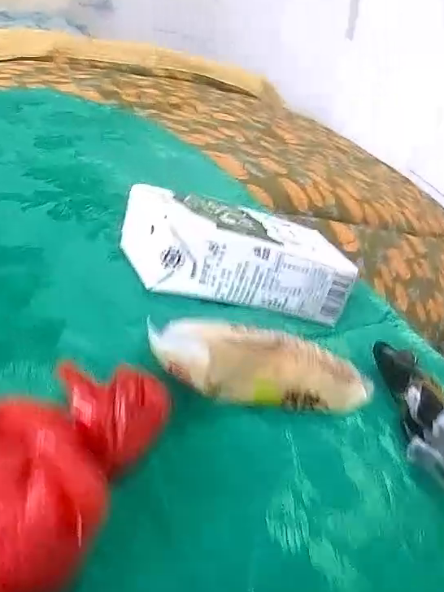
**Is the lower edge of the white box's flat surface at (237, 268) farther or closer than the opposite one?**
farther

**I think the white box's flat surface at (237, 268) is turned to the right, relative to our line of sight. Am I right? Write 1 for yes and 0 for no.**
1

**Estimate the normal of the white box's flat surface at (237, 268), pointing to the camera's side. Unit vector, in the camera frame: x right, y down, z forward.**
[0.37, 0.47, -0.80]

